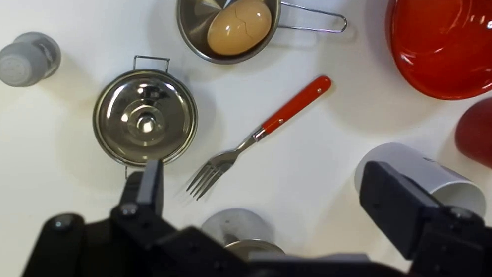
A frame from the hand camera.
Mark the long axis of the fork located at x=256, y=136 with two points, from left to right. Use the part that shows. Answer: x=186, y=190 and x=330, y=79
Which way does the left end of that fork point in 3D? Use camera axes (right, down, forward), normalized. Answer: [-0.78, 0.61, 0.10]
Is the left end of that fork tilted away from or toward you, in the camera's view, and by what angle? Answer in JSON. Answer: {"direction": "away", "degrees": 5}
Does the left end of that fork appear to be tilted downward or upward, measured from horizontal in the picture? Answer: down
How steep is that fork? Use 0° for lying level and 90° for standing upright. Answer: 5 deg
